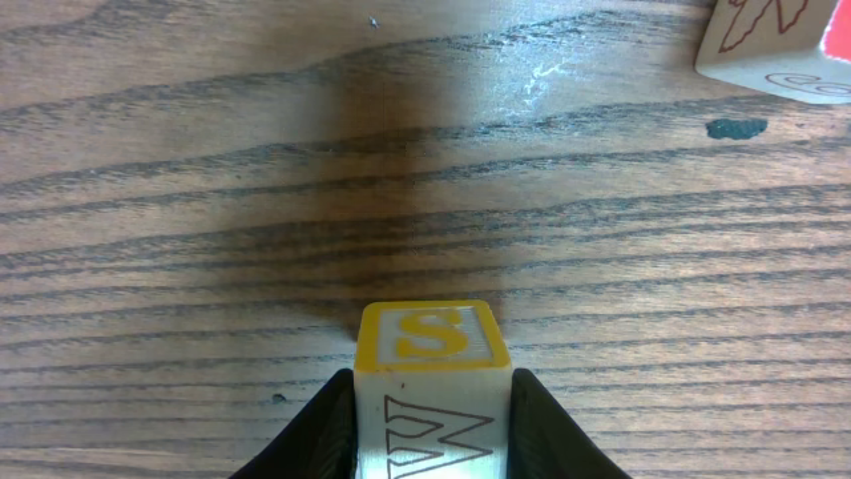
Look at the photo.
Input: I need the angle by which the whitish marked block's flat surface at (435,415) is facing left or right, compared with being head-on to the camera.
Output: Right by 4°
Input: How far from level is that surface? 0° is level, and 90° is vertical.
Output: 4°
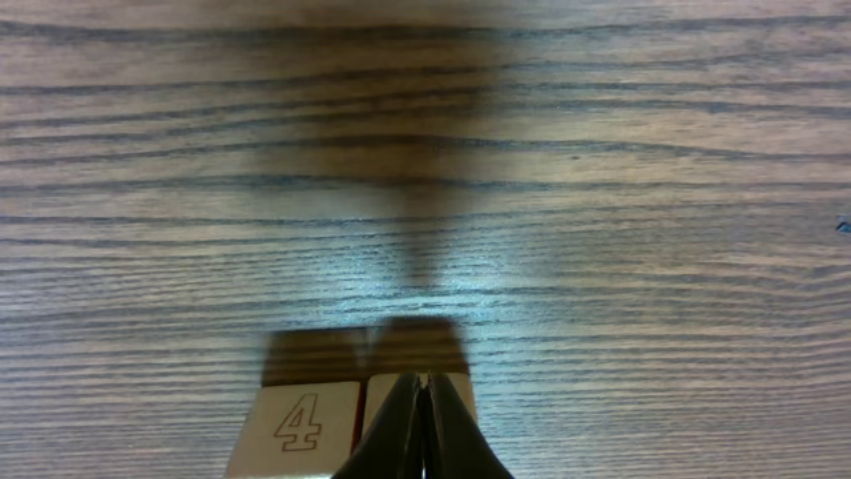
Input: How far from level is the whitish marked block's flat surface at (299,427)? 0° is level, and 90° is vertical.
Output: 89°
